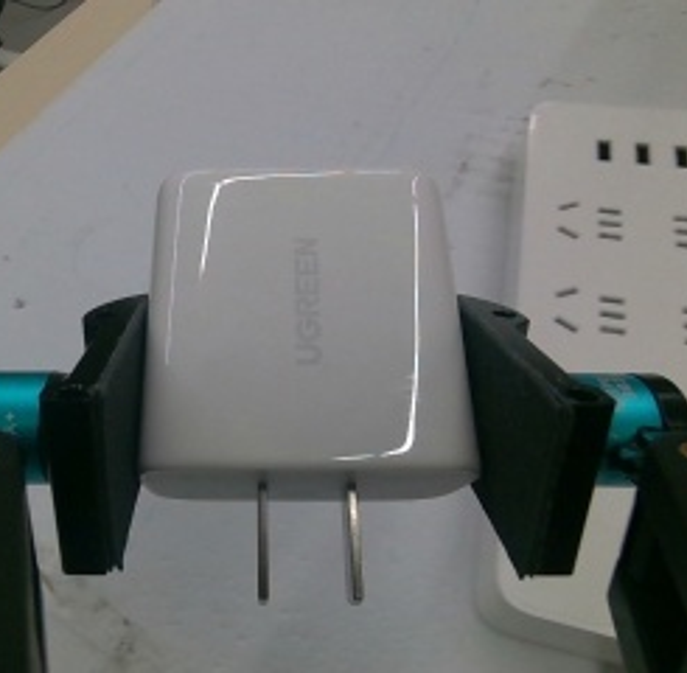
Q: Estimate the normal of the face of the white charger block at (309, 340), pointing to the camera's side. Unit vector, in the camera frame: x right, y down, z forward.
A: [0.12, -0.39, -0.91]
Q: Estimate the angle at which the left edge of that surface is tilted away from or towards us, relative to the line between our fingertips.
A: away by 2 degrees
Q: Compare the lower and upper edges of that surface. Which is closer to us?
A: lower
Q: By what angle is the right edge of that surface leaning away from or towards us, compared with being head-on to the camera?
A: away by 4 degrees
